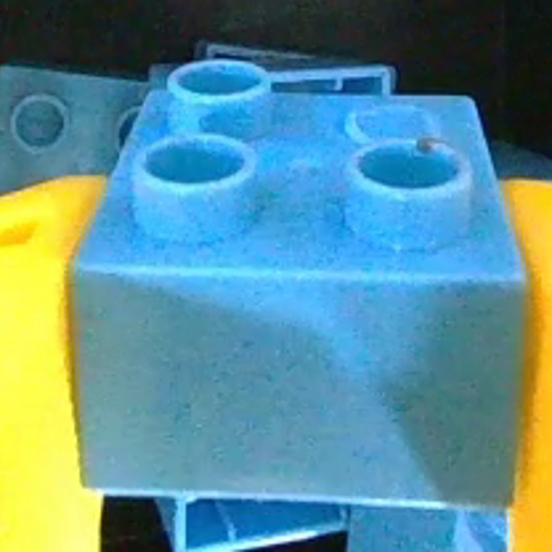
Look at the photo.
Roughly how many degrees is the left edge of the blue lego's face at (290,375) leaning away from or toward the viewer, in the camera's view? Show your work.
Normal (right, down, forward): (-0.05, 0.56, -0.83)
Result: 3° away
